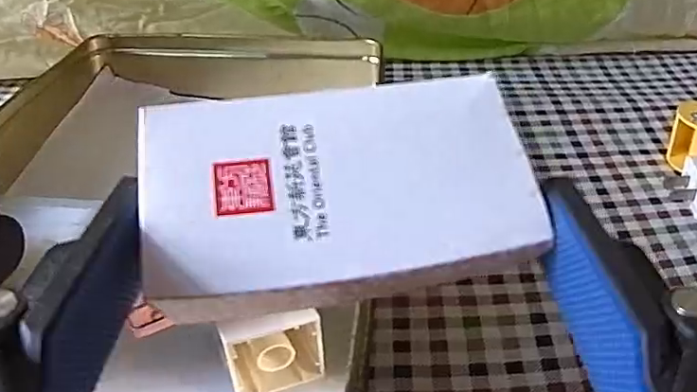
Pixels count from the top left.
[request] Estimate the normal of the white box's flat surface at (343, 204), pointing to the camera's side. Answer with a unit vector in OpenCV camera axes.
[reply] x=0.06, y=-0.35, z=-0.94
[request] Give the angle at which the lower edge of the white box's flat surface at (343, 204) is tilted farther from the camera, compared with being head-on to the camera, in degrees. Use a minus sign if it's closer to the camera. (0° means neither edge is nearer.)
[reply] -20
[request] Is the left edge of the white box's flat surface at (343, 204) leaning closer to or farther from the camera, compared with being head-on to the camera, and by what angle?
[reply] 3 degrees closer to the camera.
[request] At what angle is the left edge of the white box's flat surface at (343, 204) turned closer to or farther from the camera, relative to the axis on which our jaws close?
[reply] 2 degrees closer to the camera.
